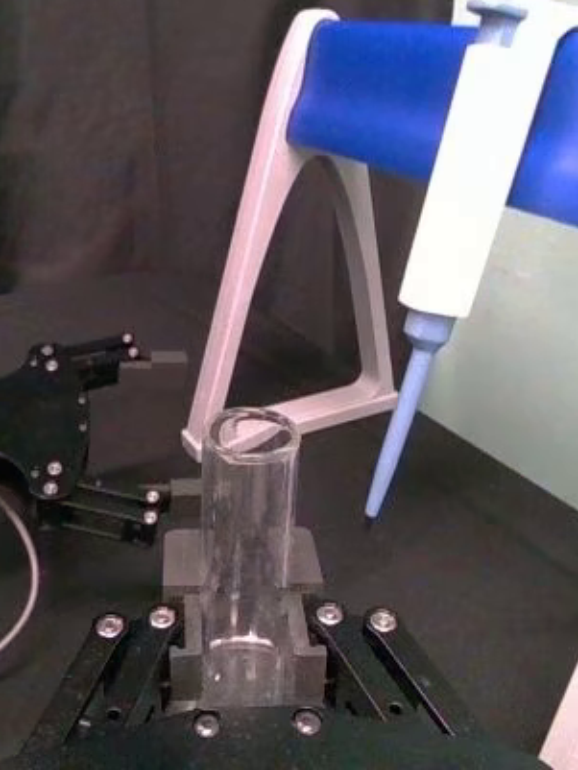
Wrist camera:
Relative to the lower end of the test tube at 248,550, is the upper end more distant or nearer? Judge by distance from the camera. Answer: Nearer
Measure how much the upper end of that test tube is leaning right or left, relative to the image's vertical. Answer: Right by 1 deg
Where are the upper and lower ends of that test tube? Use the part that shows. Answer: 249,408 and 246,708
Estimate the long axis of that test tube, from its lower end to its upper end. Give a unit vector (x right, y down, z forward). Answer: x=0.02, y=-0.96, z=-0.29
